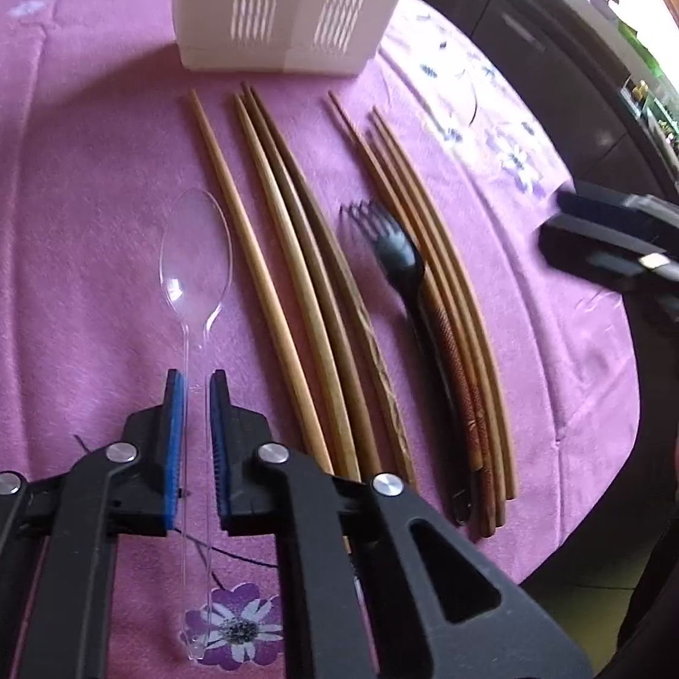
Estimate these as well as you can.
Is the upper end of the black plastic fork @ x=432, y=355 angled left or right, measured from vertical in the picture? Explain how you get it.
Ends: upper x=369, y=195; lower x=464, y=523
Result: Left
